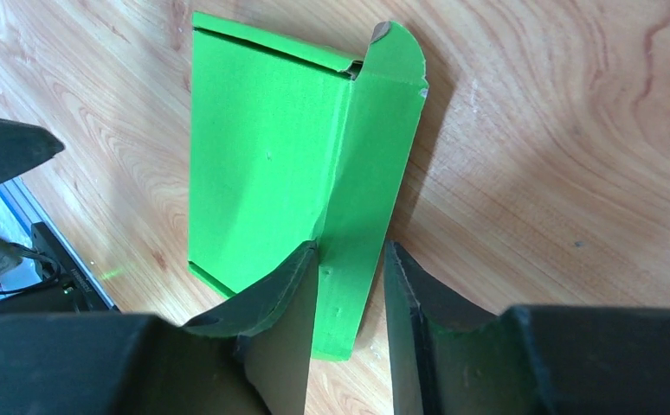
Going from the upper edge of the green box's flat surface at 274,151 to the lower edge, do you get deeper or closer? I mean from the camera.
deeper
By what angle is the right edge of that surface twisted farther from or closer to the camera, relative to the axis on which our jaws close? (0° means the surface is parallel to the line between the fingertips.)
31° closer
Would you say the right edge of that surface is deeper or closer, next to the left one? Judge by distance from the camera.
closer
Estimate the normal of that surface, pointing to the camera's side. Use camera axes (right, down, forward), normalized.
(-0.55, 0.30, -0.78)
